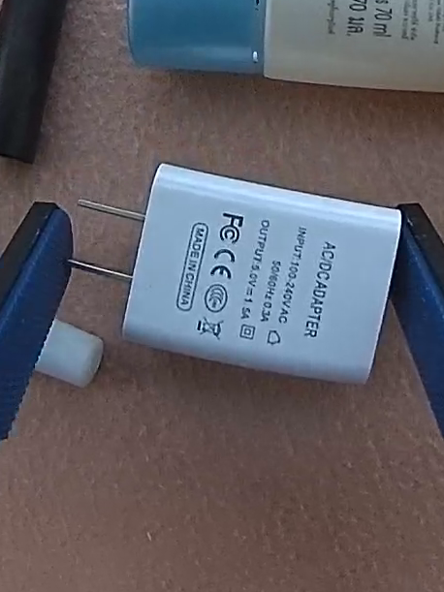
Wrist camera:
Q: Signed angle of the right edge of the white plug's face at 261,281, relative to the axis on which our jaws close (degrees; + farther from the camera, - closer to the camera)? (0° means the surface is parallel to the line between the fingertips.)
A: -2
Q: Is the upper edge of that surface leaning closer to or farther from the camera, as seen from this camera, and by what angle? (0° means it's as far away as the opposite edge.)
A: 5° closer
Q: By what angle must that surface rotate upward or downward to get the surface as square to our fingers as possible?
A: turn it 31° down
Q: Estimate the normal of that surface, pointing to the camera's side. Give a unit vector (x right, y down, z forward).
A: [-0.03, 0.11, -0.99]
